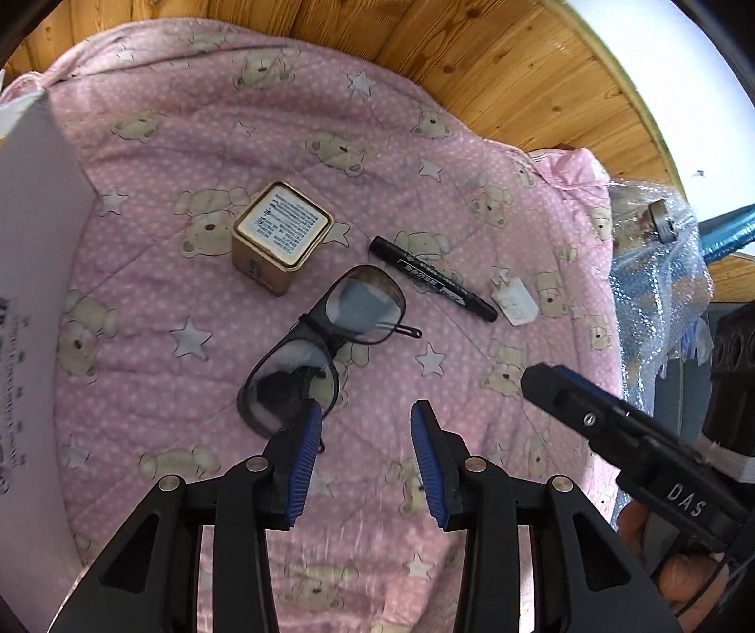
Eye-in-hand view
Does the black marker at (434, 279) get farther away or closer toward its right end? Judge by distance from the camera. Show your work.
Ends: right (495, 319); left (371, 242)
Axis, left to right (right, down, forward): [0.84, 0.43, 0.32]
Result: Farther away.
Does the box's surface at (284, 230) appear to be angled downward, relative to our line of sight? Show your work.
Normal (right, down, forward): [0.43, -0.16, -0.89]
Result: Nope.
